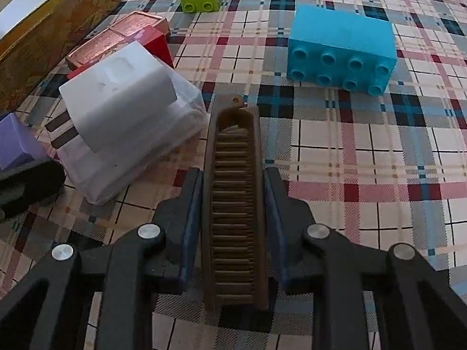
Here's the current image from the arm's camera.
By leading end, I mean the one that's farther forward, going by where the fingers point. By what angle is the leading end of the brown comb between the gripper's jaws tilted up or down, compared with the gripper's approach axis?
36° up
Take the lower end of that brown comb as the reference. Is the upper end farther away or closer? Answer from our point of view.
farther away
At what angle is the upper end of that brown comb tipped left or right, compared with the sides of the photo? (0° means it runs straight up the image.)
0°
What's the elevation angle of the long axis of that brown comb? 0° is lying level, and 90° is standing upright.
2°
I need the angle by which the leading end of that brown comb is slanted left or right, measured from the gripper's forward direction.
1° right
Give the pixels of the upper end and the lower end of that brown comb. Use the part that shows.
column 234, row 89 and column 234, row 311
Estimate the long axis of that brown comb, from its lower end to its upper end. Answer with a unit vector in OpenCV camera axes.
(0.00, -0.91, 0.41)
